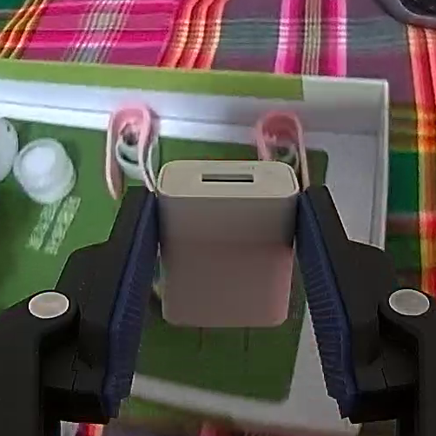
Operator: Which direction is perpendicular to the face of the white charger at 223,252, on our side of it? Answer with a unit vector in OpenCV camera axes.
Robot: x=-0.04, y=0.38, z=-0.92
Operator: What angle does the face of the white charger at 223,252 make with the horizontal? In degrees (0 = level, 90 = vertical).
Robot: 54 deg
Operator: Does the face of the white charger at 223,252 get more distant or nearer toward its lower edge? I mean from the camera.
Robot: More distant
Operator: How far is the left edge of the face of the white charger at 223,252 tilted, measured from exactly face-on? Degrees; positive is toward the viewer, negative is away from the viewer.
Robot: -2
